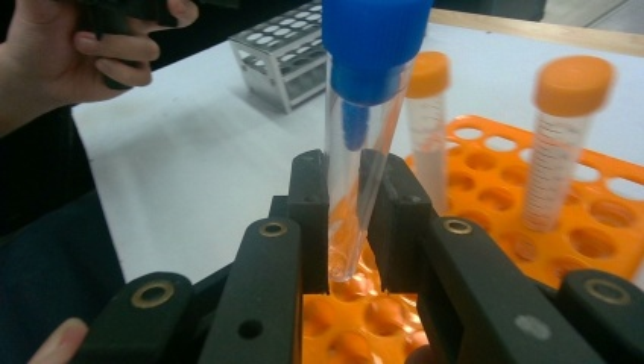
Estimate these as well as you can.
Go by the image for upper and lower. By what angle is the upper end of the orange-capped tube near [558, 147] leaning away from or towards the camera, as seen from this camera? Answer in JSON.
{"direction": "towards", "degrees": 47}

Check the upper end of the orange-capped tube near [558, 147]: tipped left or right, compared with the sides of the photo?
Right.

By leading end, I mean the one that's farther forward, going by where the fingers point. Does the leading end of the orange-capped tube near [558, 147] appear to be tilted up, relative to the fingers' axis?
No.

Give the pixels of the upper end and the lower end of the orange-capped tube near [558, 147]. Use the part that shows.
[581, 56] and [537, 230]

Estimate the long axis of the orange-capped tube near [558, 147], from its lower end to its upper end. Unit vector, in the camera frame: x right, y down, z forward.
x=-0.32, y=-0.64, z=-0.70

